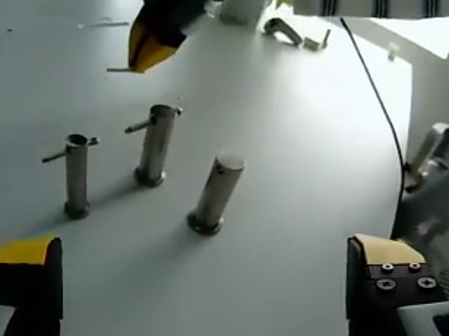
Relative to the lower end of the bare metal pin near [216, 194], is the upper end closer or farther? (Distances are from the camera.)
Closer.
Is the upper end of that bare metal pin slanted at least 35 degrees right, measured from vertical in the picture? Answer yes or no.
No.
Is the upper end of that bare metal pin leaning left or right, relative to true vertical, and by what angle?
Left by 1 degree.
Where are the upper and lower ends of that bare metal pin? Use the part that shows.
[232, 154] and [199, 233]
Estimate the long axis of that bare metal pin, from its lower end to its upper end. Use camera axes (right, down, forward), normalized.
x=0.28, y=-0.73, z=-0.62
